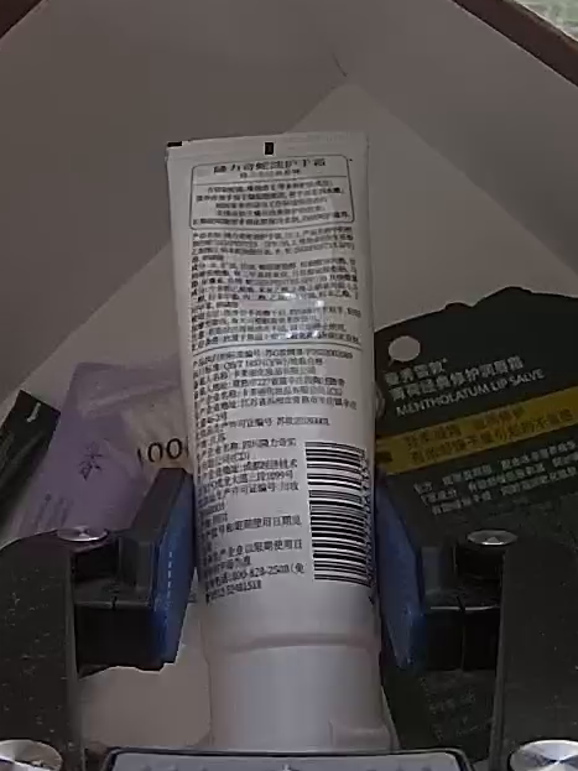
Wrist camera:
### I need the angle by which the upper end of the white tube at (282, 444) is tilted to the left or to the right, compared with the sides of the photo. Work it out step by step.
Ends: upper (270, 133); lower (295, 752)
Result: to the left by 2°

